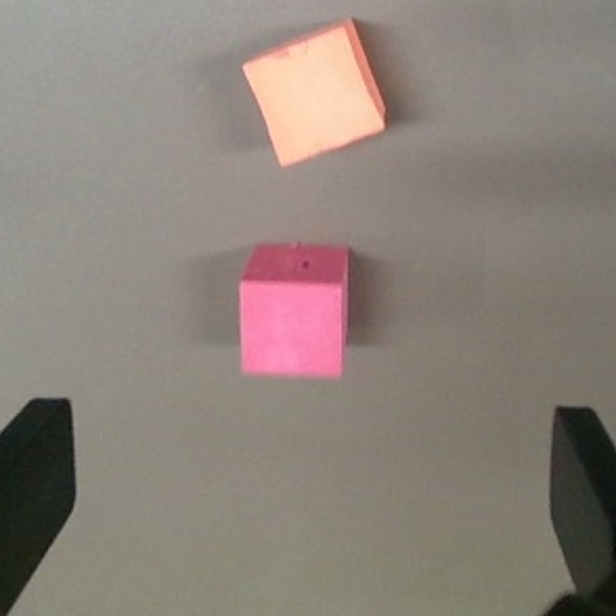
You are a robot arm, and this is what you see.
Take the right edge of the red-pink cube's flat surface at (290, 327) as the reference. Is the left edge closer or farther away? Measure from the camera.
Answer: Farther away
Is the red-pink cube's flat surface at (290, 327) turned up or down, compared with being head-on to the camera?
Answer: Down
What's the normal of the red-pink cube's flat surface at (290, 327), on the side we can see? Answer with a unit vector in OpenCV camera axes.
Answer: (-0.21, 0.40, -0.89)
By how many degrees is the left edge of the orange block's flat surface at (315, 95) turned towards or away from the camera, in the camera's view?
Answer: Away from the camera by 7°
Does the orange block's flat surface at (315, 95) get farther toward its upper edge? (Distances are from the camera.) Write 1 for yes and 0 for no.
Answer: 0
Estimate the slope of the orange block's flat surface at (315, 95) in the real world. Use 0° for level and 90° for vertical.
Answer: 2°
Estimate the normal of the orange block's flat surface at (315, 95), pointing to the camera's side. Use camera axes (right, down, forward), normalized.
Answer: (-0.13, 0.42, -0.90)
